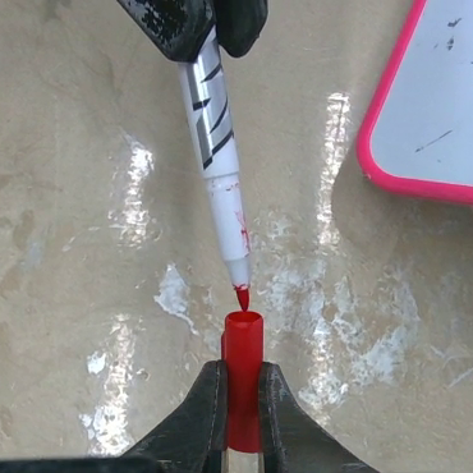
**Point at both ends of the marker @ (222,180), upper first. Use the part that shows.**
(193,33) and (247,309)

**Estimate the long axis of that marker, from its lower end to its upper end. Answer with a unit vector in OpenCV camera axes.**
[-0.18, -0.95, -0.23]

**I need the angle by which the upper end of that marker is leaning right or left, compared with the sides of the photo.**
11 deg left

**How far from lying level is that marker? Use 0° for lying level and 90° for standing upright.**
28 deg

